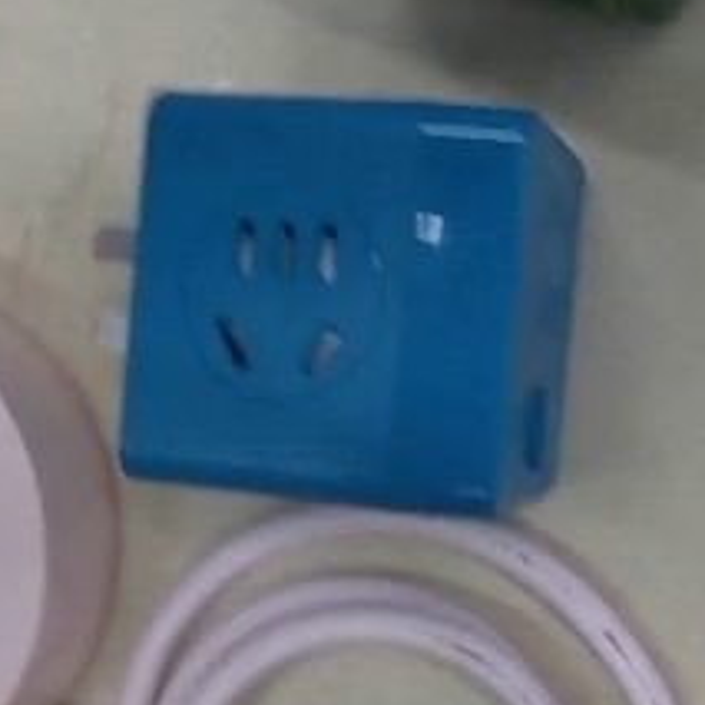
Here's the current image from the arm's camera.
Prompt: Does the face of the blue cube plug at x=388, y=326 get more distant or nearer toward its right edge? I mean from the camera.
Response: Nearer

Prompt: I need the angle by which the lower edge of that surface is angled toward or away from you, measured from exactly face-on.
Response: 3 deg toward me

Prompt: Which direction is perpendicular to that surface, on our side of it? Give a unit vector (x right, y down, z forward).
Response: [-0.27, -0.04, -0.96]

